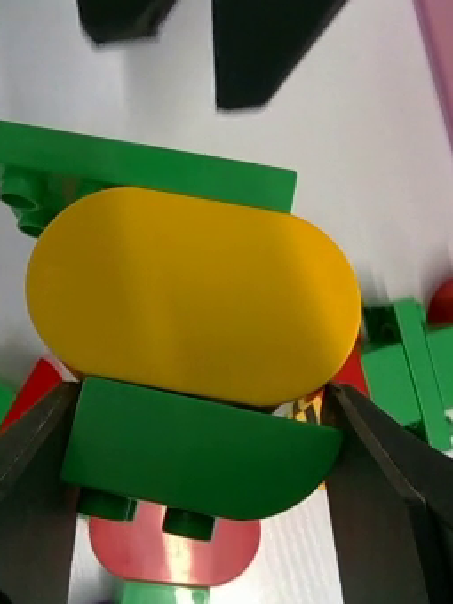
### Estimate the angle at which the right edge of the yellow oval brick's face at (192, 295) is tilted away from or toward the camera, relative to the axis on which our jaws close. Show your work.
Normal (right, down, forward): (0.03, -0.19, -0.98)
Line between the fingertips: (1.00, -0.01, 0.02)
Result: 1° away from the camera

